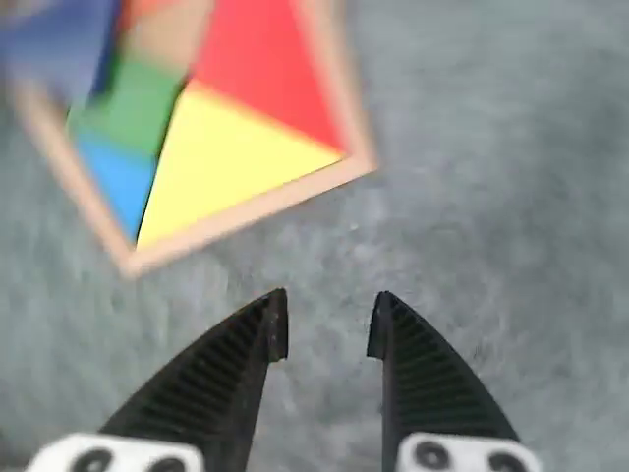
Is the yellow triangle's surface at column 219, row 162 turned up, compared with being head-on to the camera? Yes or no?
no
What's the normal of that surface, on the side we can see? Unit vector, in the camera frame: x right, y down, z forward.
(0.04, 0.43, -0.90)
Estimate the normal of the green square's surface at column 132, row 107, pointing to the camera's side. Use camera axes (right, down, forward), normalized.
(-0.03, 0.43, -0.90)
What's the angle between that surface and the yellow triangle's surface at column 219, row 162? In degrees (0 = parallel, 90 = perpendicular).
4 deg
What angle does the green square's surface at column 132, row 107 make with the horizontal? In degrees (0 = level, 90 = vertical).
9 deg
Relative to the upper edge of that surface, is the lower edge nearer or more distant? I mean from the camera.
more distant
